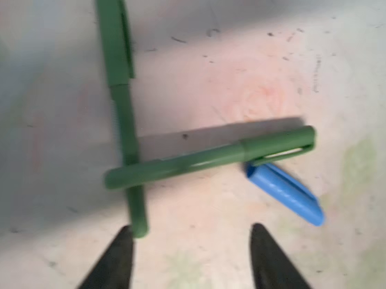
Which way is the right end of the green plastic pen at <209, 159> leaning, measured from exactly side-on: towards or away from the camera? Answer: away from the camera
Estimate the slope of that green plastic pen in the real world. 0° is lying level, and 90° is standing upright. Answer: 1 degree
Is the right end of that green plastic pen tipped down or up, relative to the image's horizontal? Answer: up
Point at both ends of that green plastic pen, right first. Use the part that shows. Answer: <317, 138> and <104, 180>
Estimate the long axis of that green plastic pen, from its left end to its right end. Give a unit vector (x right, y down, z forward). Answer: (0.96, -0.16, 0.21)
